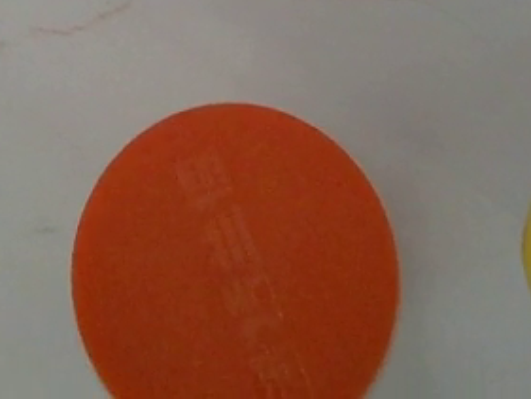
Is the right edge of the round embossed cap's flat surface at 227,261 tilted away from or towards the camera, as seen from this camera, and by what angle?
7° towards the camera

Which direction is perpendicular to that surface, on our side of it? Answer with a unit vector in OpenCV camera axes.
x=-0.08, y=-0.07, z=-0.99

